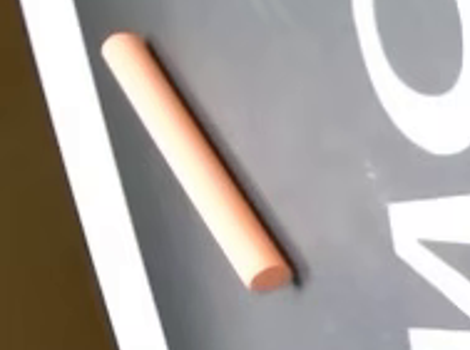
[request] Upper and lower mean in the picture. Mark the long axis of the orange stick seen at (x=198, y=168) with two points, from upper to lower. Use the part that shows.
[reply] (x=116, y=34) and (x=274, y=288)
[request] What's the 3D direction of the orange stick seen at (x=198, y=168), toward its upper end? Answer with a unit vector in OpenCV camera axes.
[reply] (-0.35, -0.66, 0.67)
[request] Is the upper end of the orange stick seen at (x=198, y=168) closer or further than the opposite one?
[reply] Further.
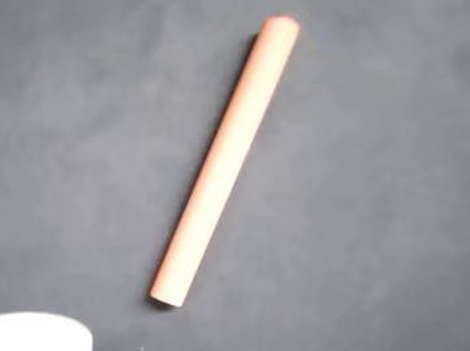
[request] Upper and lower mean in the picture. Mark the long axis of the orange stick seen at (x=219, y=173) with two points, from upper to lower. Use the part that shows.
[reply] (x=285, y=15) and (x=164, y=302)
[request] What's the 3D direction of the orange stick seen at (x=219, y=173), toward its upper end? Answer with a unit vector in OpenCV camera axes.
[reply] (0.34, -0.92, 0.18)
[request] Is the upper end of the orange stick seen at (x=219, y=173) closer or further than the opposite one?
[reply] Further.
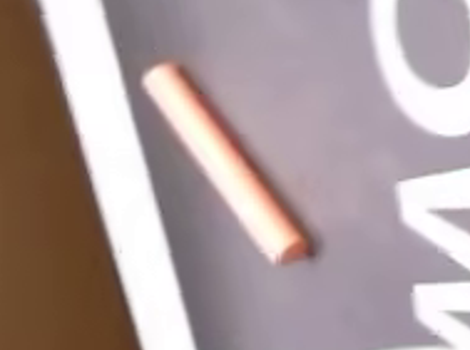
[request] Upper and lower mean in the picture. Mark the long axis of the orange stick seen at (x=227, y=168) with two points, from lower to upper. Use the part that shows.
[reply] (x=296, y=262) and (x=154, y=67)
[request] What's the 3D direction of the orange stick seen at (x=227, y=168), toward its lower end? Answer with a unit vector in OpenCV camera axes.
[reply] (0.44, 0.63, -0.64)
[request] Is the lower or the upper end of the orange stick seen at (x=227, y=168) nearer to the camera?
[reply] Lower.
